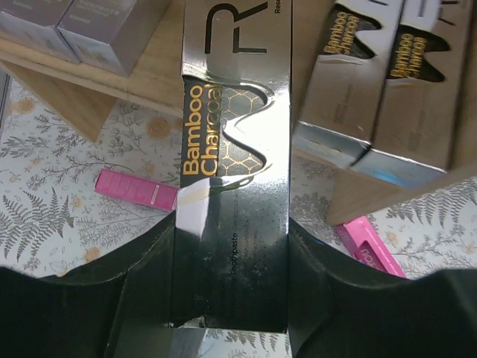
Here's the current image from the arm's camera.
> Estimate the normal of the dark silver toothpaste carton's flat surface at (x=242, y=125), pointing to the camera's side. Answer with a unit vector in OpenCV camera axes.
(-0.04, -0.12, -0.99)
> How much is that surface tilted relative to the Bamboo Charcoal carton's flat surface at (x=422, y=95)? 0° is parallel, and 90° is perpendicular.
10°
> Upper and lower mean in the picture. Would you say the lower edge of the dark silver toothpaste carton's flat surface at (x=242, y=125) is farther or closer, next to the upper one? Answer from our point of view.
closer
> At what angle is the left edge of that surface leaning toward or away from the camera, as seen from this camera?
1° away from the camera
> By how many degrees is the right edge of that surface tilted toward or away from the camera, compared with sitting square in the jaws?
3° toward the camera
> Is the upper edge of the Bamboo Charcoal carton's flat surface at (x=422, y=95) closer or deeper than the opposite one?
deeper
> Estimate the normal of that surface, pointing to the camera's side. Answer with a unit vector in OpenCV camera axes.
(-0.02, -0.28, -0.96)
